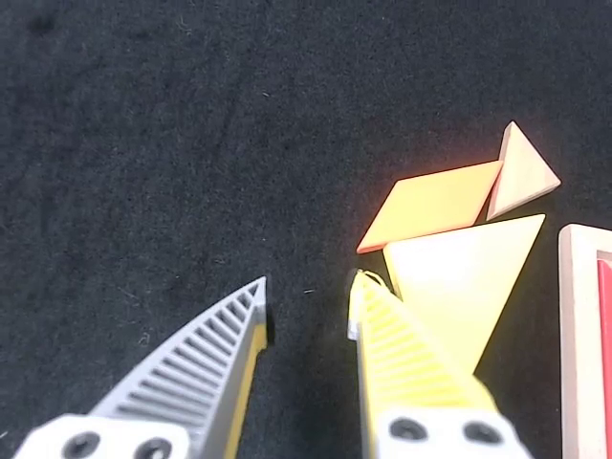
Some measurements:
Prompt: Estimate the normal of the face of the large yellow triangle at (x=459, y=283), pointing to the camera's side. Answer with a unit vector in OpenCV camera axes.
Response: [0.08, -0.35, -0.93]

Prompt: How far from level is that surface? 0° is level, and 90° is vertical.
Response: 1°

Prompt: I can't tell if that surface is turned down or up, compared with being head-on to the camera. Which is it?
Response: Up

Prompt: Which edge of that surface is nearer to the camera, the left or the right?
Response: The left edge

